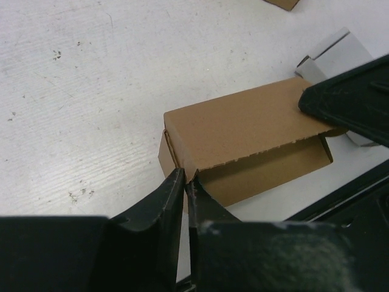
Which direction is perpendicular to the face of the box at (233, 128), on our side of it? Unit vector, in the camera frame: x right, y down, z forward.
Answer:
x=-0.05, y=-0.71, z=-0.70
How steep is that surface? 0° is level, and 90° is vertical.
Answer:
36°.
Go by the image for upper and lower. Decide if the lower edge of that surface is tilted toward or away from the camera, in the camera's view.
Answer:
Toward.
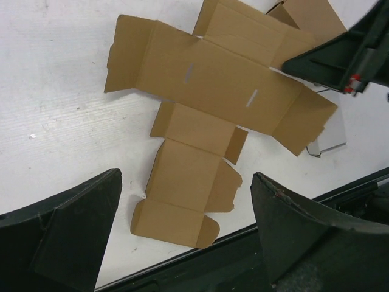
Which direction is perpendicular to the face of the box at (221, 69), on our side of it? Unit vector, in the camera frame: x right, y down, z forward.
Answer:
x=-0.01, y=0.51, z=-0.86
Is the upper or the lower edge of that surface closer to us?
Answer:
Upper.
